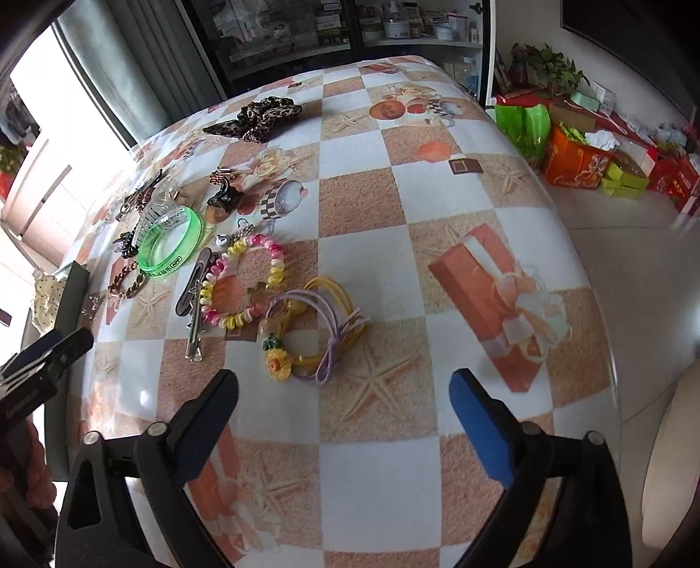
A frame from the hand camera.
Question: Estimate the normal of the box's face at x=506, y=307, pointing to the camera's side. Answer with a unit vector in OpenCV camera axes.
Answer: [-0.26, -0.45, -0.85]

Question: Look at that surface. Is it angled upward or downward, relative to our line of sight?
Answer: upward

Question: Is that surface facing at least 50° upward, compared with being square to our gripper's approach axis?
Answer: no

